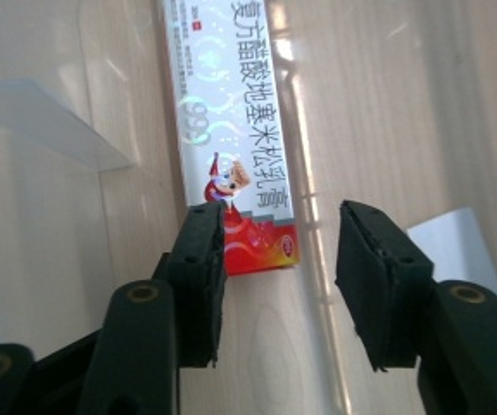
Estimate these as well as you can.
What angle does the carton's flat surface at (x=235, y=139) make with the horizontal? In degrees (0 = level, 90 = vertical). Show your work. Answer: Normal (right, down, forward): [0.03, -0.04, -1.00]
Up: [0.08, -0.04, -1.00]
Result: 3 degrees
